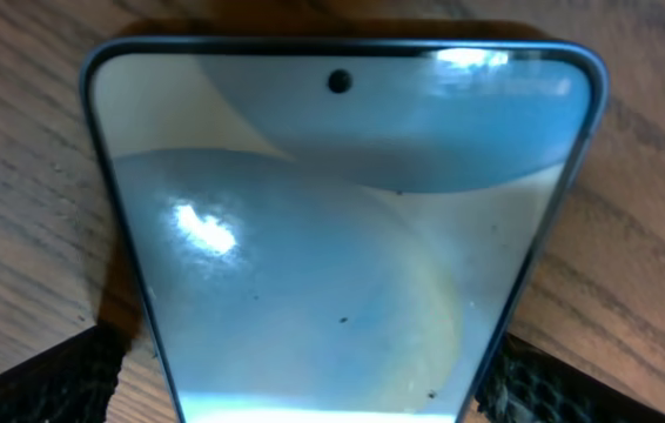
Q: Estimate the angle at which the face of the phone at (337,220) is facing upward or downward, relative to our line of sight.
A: 31 degrees downward
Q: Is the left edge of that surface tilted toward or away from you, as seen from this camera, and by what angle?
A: 4 degrees toward me
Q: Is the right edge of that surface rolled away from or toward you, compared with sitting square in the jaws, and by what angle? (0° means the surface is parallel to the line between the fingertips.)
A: 1 degree toward me
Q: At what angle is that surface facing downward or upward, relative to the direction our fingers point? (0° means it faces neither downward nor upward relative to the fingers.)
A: 4 degrees downward
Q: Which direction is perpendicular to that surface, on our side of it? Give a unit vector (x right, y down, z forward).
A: [0.05, 0.50, -0.87]
